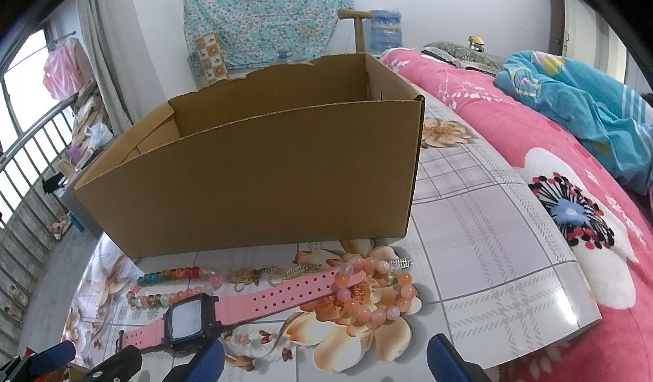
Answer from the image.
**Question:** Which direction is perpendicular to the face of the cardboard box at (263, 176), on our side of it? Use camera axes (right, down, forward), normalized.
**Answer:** (0.00, 0.60, -0.80)

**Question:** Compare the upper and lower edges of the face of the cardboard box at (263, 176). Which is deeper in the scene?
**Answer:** The lower edge.

